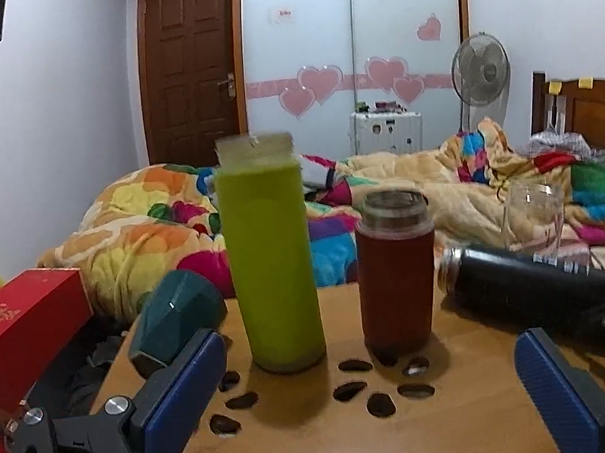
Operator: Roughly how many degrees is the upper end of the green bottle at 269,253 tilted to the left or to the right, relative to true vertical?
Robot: 1 degree right
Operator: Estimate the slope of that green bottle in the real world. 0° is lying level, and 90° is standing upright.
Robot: 89 degrees
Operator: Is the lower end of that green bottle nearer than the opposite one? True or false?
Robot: False
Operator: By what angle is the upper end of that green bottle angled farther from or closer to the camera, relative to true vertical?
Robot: 1 degree farther
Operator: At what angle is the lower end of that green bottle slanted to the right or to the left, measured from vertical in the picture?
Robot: 9 degrees right
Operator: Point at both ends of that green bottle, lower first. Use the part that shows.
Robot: 292,372 and 255,133
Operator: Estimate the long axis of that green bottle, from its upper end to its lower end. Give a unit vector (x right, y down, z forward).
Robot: [0.10, 0.94, 0.31]
